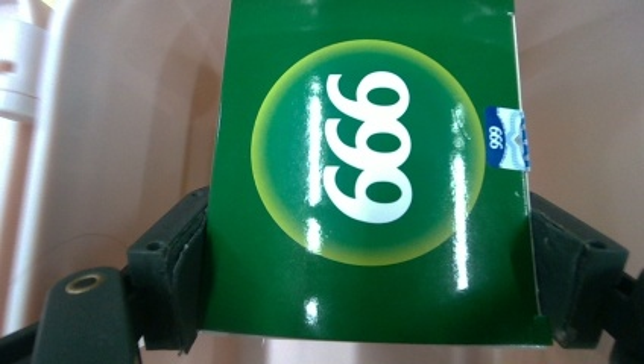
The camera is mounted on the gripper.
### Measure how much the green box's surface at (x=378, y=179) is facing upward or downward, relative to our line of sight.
10° upward

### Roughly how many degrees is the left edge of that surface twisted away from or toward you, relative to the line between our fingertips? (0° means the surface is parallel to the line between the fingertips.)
1° away from me

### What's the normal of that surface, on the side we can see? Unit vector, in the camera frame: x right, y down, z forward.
x=-0.02, y=-0.16, z=-0.99

